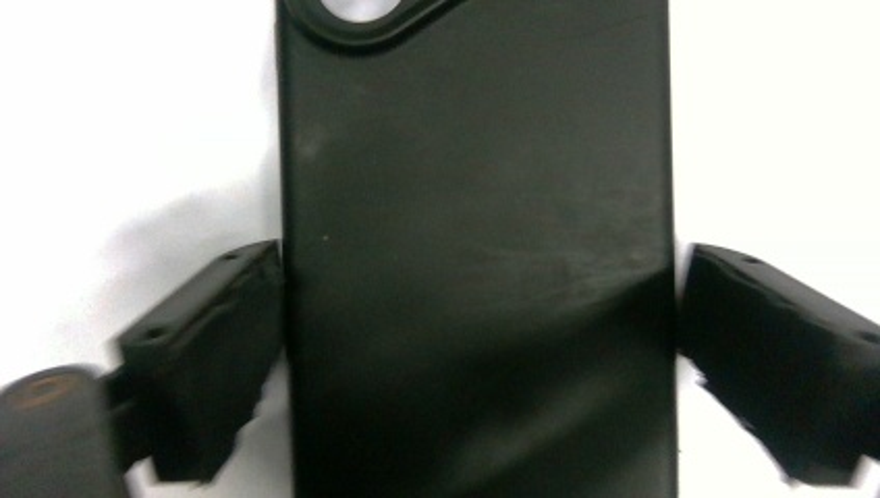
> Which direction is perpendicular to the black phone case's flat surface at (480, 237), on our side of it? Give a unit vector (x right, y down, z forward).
(0.01, 0.06, -1.00)
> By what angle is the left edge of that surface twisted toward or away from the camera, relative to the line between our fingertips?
1° toward
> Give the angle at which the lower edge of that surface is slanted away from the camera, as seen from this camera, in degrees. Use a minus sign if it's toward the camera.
2
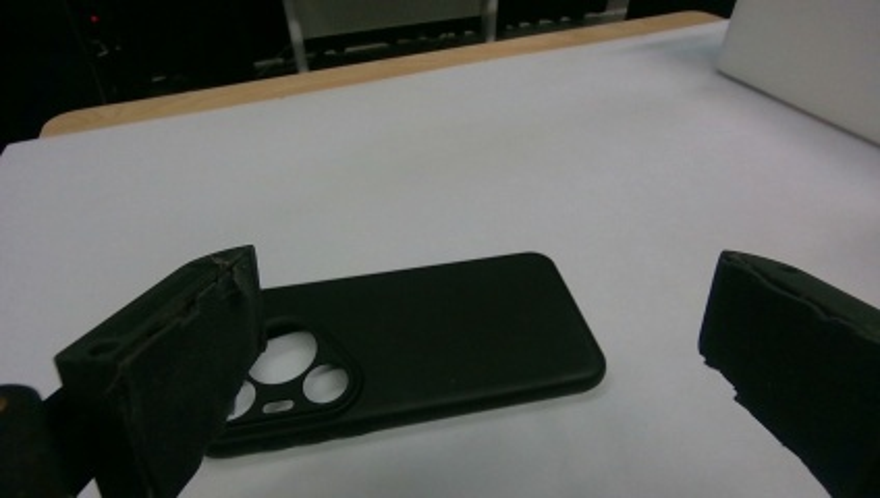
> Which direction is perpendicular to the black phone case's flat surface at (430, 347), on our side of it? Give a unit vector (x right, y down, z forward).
(0.01, -0.72, -0.70)
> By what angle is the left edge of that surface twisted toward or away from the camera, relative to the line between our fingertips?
0°
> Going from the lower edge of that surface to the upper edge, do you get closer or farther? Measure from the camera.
farther
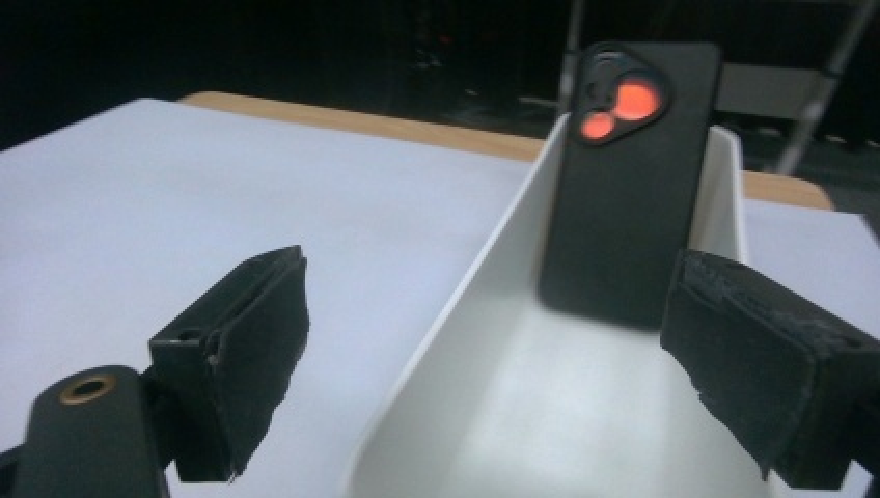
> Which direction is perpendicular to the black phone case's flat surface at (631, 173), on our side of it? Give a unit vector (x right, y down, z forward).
(-0.29, -0.03, -0.96)
